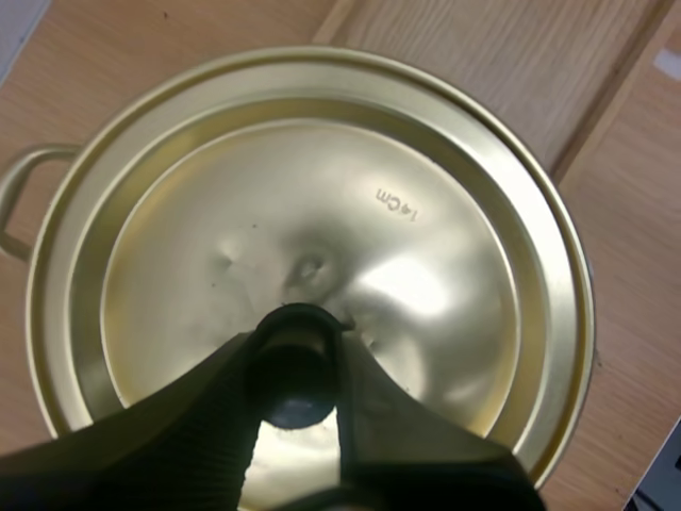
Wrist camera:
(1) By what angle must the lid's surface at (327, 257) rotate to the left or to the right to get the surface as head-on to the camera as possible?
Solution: Turn it 4 degrees right.
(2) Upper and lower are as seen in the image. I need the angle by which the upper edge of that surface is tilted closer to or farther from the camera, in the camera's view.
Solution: 8 degrees closer.
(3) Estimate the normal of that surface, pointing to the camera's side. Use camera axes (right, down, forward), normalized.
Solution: x=-0.04, y=0.13, z=-0.99
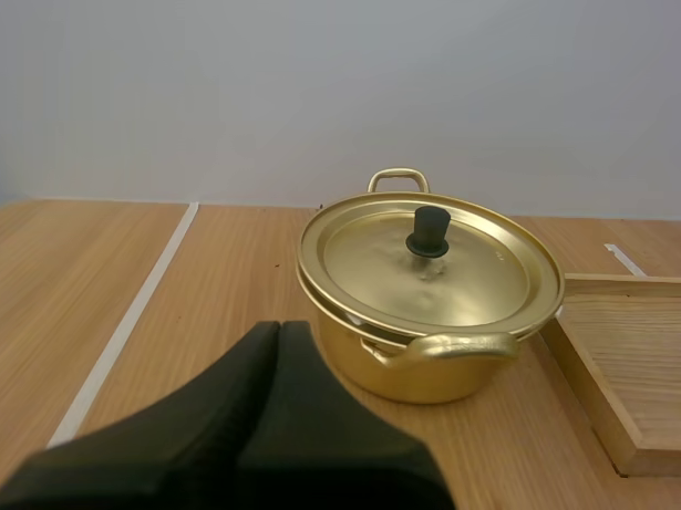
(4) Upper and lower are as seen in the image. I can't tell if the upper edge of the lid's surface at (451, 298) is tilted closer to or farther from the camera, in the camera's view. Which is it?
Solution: Farther.
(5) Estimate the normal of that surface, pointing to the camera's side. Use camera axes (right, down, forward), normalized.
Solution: x=0.05, y=-0.84, z=-0.54
